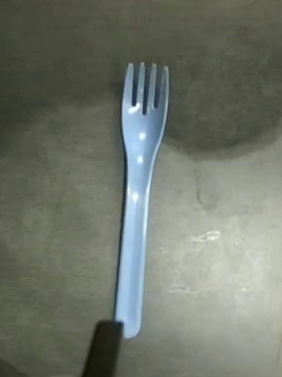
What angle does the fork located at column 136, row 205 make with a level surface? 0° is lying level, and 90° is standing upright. 0 deg
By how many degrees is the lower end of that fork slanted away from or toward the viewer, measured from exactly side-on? away by 10 deg
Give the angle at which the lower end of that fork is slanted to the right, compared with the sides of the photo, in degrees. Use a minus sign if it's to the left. -5
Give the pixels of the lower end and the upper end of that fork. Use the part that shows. column 125, row 338 and column 148, row 63
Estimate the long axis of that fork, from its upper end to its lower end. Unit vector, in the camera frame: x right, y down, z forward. [-0.09, 0.99, 0.13]
